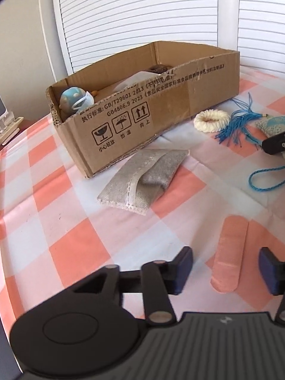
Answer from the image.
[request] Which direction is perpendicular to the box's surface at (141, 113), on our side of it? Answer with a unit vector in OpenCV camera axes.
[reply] x=0.51, y=0.54, z=-0.67
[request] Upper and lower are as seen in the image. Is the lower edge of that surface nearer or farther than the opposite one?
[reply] Farther
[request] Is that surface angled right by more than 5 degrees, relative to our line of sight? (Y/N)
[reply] Y
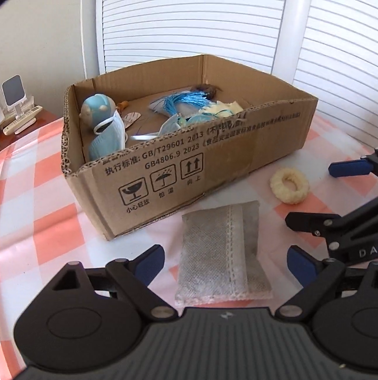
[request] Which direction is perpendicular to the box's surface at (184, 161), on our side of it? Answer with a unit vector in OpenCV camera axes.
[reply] x=0.51, y=0.61, z=-0.61
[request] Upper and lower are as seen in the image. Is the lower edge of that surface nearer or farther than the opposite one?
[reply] Farther
